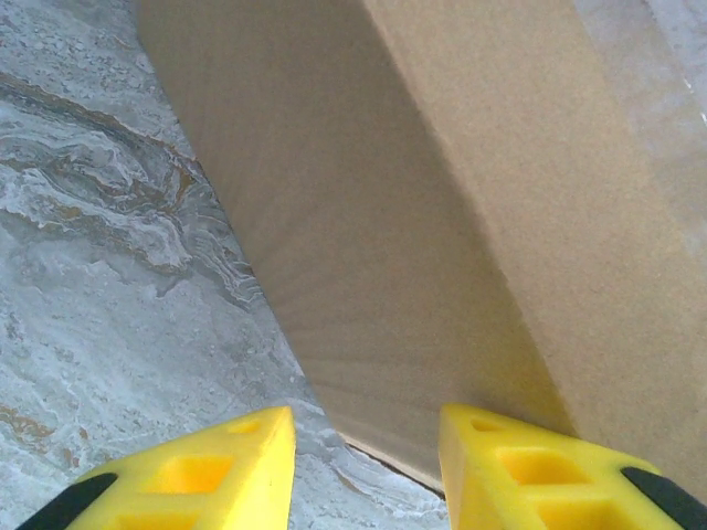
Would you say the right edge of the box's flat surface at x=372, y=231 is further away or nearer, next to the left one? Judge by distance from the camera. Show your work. Normal (right, down, forward): (-0.82, 0.39, -0.43)
Result: Nearer.
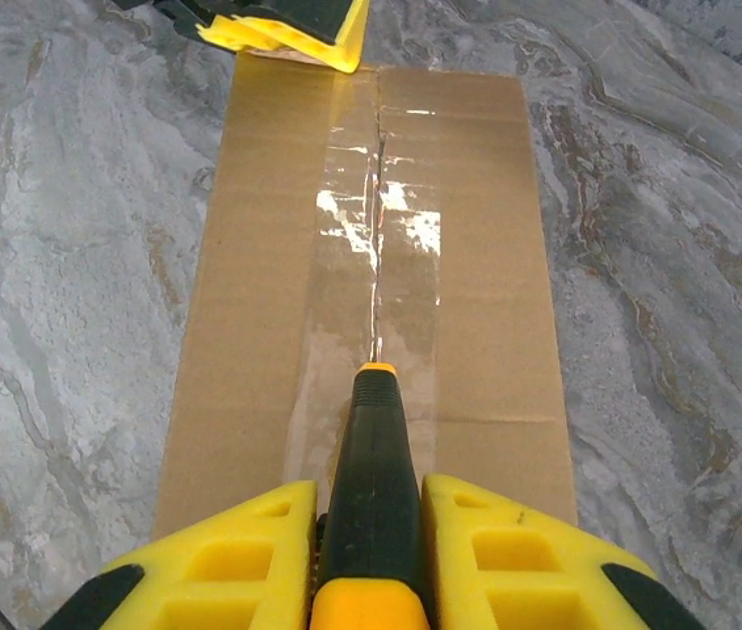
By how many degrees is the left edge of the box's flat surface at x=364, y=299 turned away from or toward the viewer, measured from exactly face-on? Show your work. Normal (right, down, forward): (0.07, -0.39, -0.92)
Result: 4 degrees toward the viewer.
